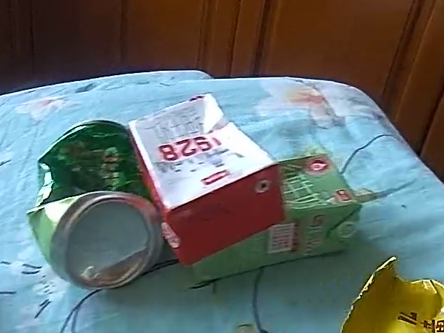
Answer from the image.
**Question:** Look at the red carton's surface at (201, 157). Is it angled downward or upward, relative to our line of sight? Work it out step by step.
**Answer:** Normal (right, down, forward): x=-0.15, y=-0.80, z=-0.58
Result: Up

